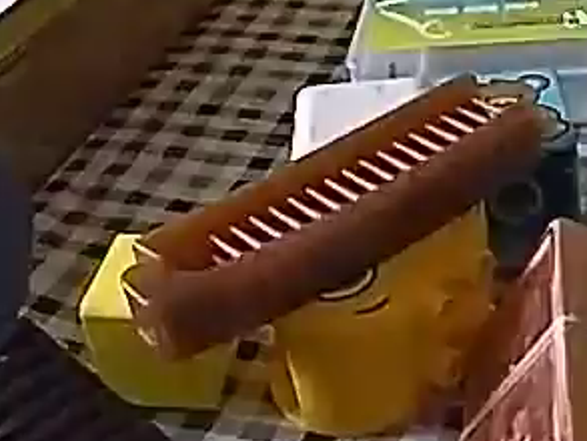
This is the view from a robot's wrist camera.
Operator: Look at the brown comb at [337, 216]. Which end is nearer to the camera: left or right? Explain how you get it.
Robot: Ends: left [135, 326]; right [537, 100]
Axis, right to left (right, down, forward): [-0.81, 0.45, -0.38]
Result: The left end
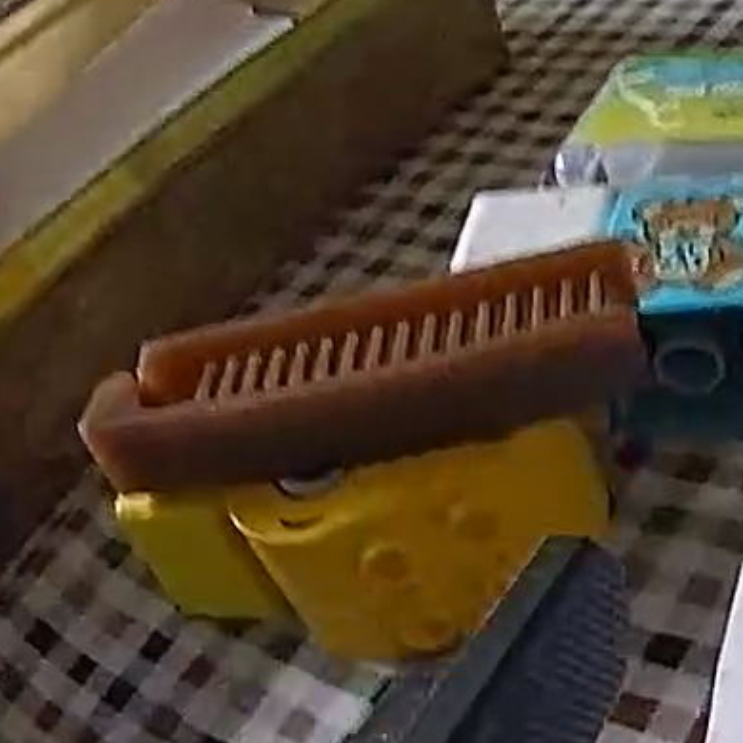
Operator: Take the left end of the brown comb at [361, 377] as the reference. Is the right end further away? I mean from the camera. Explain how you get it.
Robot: Ends: right [643, 306]; left [84, 448]
Axis, left to right (right, down, forward): [0.93, -0.23, -0.29]
Result: No
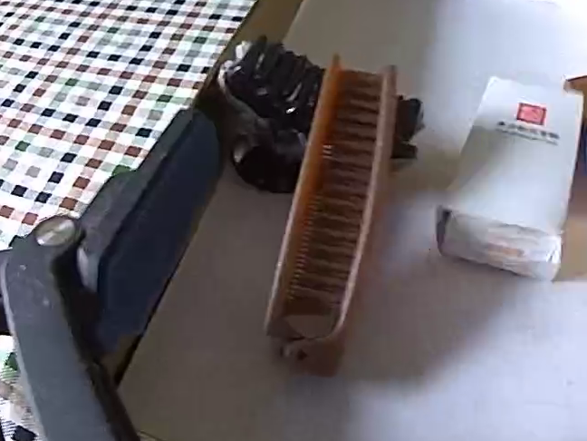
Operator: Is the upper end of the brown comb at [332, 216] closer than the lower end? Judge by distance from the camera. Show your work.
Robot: Ends: upper [368, 61]; lower [297, 368]
Axis, lower to upper (right, down, forward): [0.25, -0.95, 0.19]
Result: No
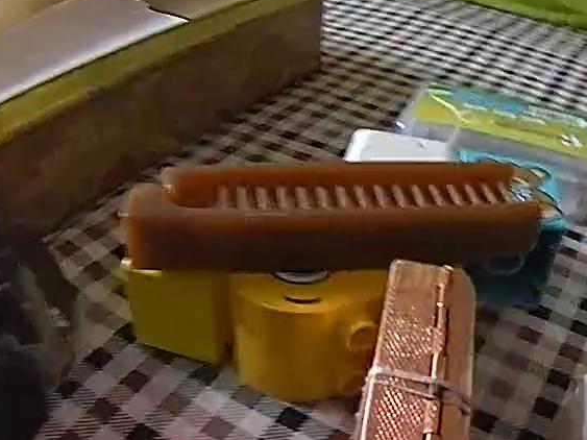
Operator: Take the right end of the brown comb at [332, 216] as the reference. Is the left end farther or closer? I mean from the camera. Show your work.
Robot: Ends: left [122, 224]; right [542, 215]
Axis, right to left (right, down, forward): [-1.00, 0.02, -0.07]
Result: Closer
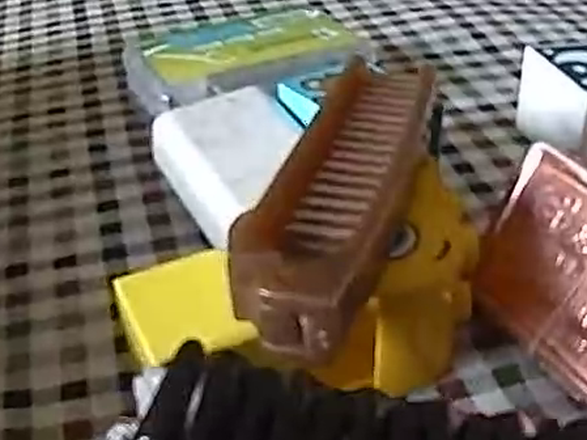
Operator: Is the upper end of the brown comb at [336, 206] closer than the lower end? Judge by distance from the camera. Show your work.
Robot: Ends: upper [407, 58]; lower [266, 355]
Axis, lower to upper (right, down, forward): [0.30, -0.57, 0.76]
Result: No
